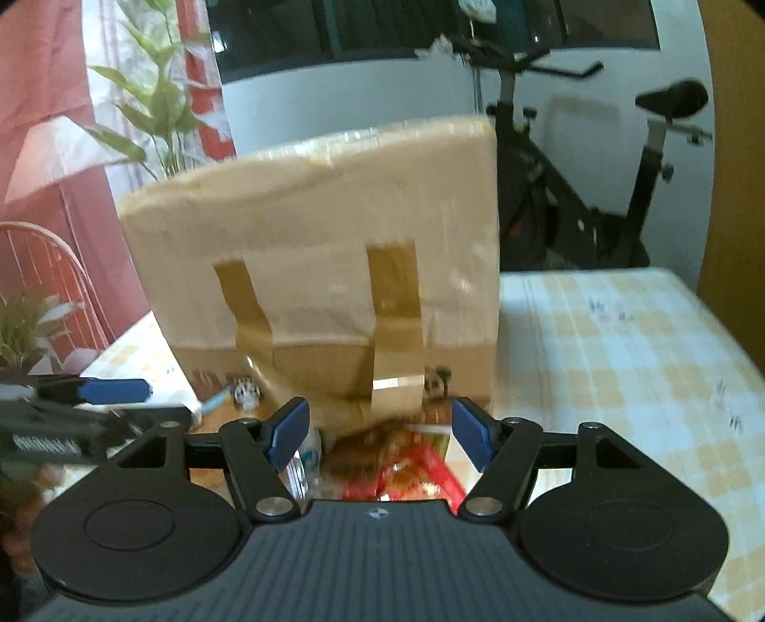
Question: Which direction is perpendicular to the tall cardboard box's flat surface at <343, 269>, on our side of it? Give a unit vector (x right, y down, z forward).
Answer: x=-0.19, y=0.53, z=-0.83

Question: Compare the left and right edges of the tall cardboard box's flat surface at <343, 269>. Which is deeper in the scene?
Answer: Left

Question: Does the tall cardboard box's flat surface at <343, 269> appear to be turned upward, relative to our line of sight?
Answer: No

